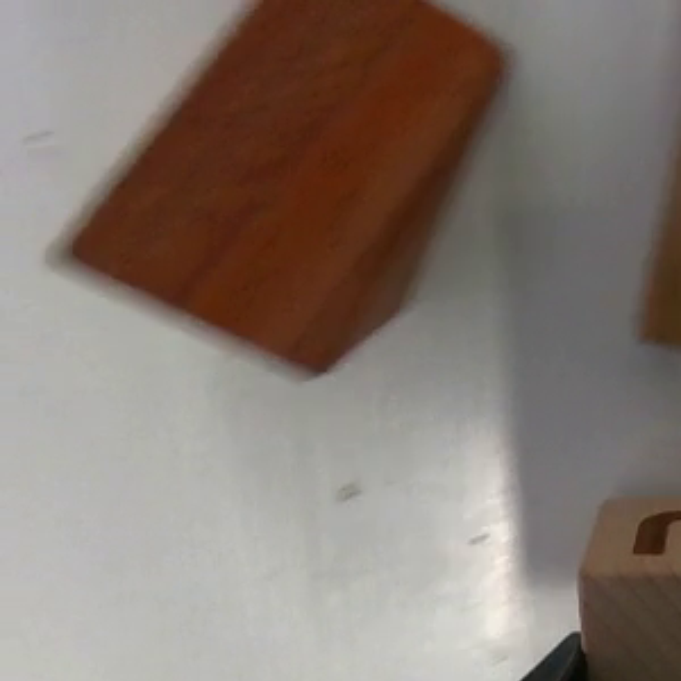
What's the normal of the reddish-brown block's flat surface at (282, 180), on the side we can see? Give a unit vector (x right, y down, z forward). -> x=0.04, y=-0.40, z=-0.92
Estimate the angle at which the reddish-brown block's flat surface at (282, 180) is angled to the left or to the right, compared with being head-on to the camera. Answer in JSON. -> {"direction": "right", "degrees": 1}
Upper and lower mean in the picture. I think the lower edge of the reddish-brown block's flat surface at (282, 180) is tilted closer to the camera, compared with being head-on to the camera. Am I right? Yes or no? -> Yes
